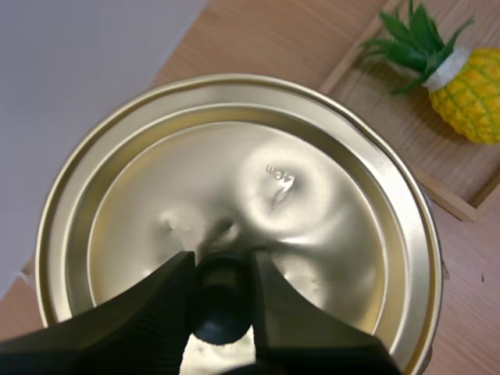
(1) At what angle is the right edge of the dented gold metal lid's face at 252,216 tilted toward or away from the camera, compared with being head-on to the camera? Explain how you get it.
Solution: Normal (right, down, forward): [-0.10, 0.03, -0.99]
Result: Toward by 5°.
